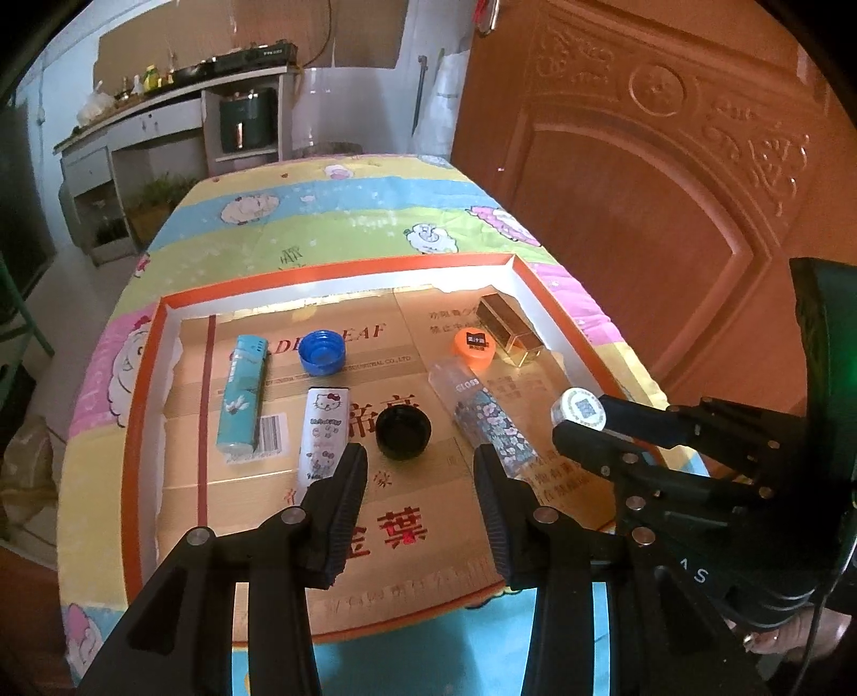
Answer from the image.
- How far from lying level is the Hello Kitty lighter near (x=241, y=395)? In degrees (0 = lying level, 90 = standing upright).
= 1 degree.
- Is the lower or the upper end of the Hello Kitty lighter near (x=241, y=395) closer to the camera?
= Lower.
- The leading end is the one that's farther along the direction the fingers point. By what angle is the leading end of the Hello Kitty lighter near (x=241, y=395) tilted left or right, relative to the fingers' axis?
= Left by 14 degrees.
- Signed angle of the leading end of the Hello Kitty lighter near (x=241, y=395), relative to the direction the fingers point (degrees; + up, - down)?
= 37
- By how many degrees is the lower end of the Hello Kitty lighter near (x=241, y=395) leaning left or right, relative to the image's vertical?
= Left by 8 degrees.
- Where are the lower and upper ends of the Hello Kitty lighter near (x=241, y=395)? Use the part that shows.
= (x=235, y=456) and (x=252, y=335)
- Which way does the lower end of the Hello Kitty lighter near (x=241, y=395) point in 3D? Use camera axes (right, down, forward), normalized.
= (0.20, 0.74, -0.64)
